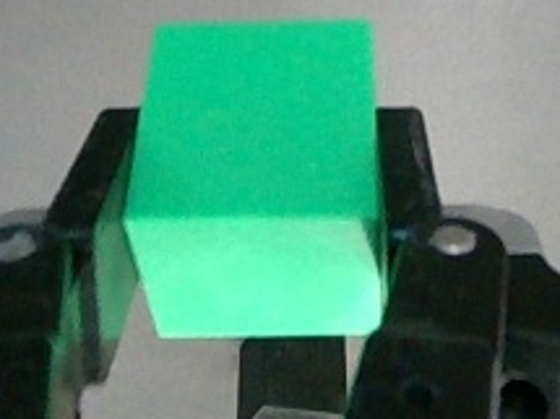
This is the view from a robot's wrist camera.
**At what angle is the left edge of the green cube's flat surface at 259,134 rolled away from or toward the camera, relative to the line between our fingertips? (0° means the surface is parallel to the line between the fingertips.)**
0°.

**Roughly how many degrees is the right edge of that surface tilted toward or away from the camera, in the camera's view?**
Toward by 5°.

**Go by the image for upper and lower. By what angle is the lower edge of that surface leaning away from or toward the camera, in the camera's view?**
Toward by 35°.

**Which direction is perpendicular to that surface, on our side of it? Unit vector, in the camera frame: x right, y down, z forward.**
(-0.05, -0.51, -0.86)

